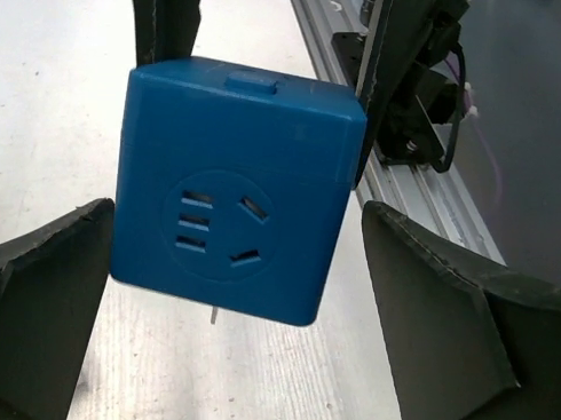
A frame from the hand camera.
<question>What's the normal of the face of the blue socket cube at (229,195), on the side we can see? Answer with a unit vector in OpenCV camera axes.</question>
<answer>x=-0.09, y=0.36, z=-0.93</answer>
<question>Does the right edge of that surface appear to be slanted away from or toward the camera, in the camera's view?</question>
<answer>Toward</answer>
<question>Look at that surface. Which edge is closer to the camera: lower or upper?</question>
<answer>Upper</answer>
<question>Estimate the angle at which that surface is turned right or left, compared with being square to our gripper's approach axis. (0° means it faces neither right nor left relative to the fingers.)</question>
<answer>9 degrees left</answer>
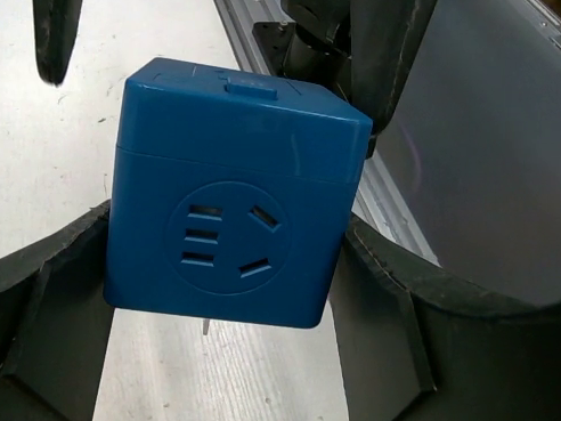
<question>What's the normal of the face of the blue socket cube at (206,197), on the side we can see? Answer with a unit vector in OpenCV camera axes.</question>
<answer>x=0.14, y=0.39, z=-0.91</answer>
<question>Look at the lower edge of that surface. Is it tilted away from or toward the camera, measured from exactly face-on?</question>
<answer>Away</answer>
